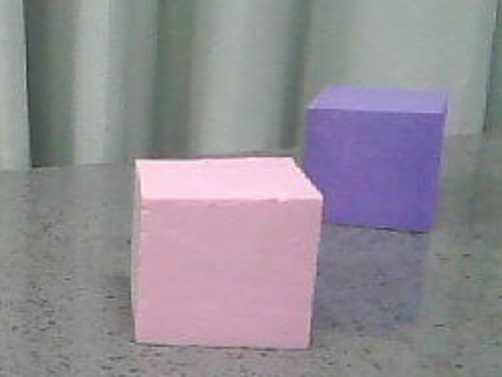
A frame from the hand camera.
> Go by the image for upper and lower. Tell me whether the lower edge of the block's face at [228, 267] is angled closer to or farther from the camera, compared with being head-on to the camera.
farther from the camera
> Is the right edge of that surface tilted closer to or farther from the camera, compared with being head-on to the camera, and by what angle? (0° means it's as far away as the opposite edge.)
6 degrees farther from the camera
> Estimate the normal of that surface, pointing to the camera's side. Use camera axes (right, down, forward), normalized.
(0.12, 0.25, -0.96)
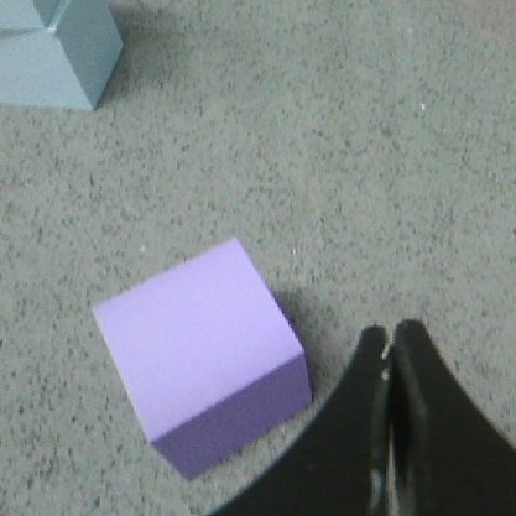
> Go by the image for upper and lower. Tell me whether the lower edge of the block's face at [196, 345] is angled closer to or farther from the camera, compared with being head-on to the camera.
closer to the camera
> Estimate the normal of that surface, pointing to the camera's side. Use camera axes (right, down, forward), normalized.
(-0.11, -0.49, -0.87)
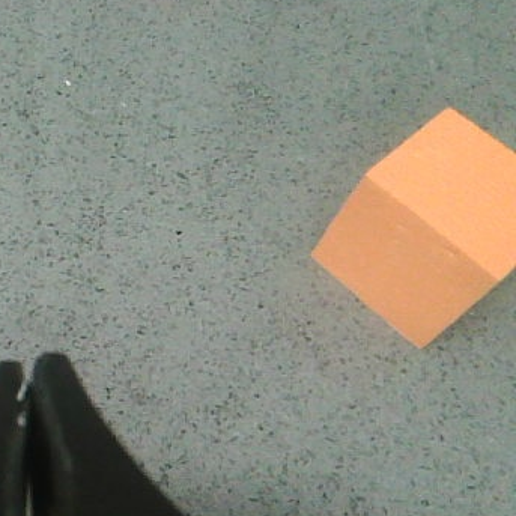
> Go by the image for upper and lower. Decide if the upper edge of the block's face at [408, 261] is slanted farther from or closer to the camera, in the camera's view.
closer to the camera
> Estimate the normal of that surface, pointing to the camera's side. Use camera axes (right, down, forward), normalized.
(-0.63, 0.52, -0.58)
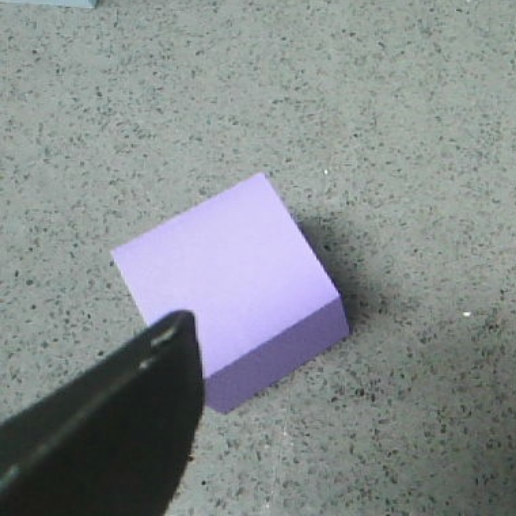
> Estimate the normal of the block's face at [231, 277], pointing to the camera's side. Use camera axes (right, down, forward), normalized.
(-0.18, -0.32, -0.93)
